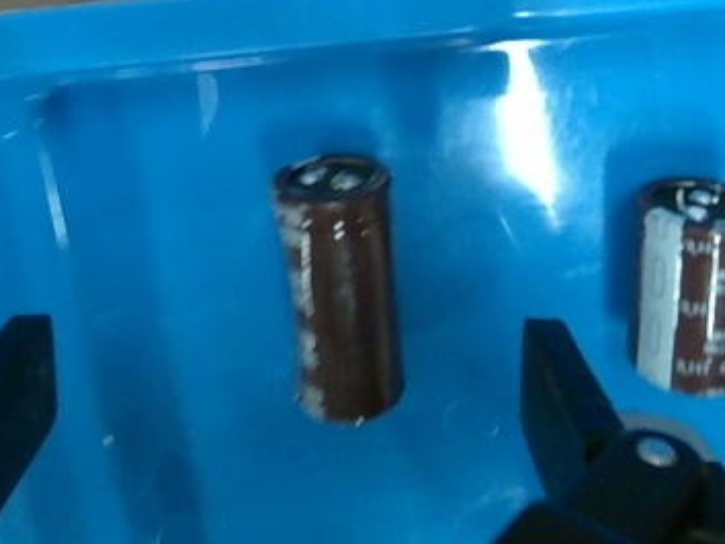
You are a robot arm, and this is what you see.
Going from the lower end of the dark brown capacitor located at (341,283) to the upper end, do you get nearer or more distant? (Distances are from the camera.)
Nearer.
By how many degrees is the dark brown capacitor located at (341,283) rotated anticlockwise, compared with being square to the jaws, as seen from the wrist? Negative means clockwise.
3
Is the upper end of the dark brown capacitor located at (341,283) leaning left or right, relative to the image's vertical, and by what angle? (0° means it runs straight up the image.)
Left by 4°.
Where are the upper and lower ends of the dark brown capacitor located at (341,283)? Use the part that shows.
(332,155) and (352,420)
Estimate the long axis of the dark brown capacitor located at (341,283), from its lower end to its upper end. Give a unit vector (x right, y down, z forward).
x=-0.06, y=-0.87, z=-0.49
